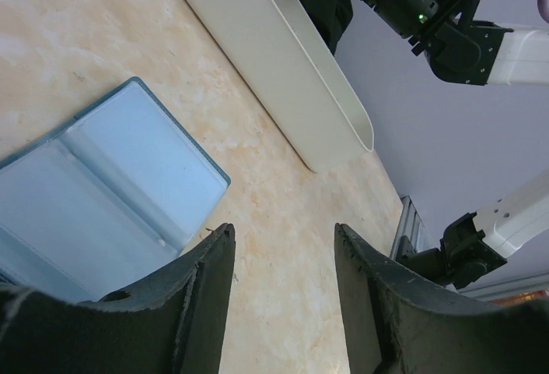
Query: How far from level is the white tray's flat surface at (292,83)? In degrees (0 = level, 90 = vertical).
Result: 86 degrees
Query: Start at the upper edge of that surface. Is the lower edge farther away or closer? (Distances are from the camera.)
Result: Farther away
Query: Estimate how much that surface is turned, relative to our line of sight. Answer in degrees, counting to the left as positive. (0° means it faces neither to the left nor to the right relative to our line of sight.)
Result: 15
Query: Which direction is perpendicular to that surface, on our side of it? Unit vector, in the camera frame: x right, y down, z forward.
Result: [-0.29, 0.59, -0.75]
